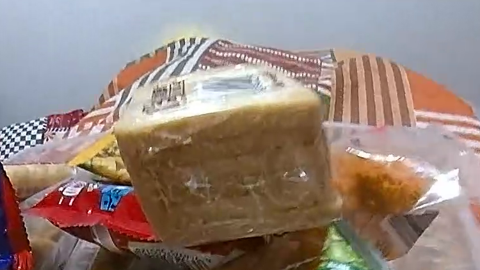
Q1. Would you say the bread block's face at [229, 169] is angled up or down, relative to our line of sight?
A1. Down.

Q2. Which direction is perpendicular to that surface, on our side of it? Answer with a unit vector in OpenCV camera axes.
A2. [-0.05, 0.21, -0.98]

